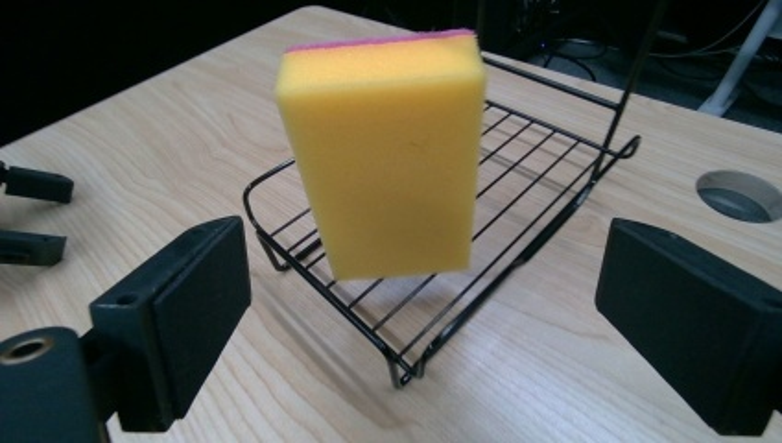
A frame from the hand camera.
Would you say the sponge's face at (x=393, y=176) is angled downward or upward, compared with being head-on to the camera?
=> down
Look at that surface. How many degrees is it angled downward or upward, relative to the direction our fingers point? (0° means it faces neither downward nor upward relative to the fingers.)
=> 28 degrees down
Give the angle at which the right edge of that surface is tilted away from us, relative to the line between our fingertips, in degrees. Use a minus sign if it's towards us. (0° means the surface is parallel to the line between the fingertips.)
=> 2
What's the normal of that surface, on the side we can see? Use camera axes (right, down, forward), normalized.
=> [0.03, 0.72, -0.69]
